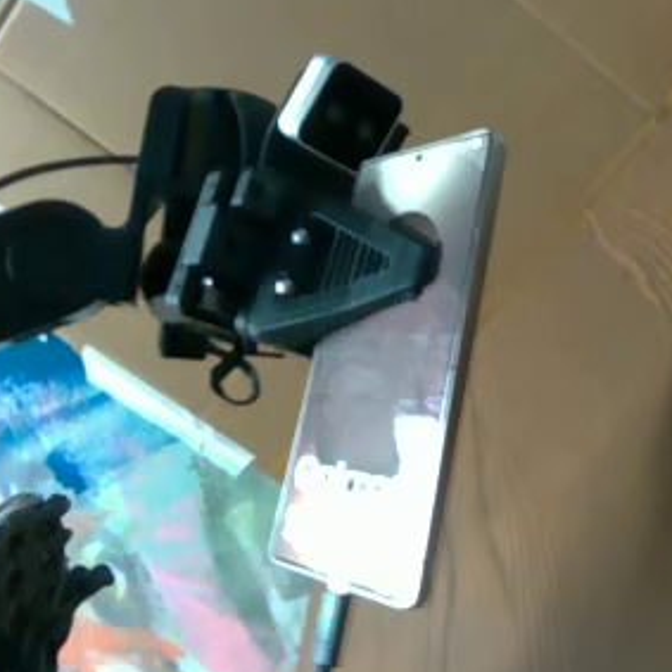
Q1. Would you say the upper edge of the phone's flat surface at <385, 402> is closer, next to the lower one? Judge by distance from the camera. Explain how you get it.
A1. Normal (right, down, forward): (-0.75, -0.26, -0.60)
Result: Nope.

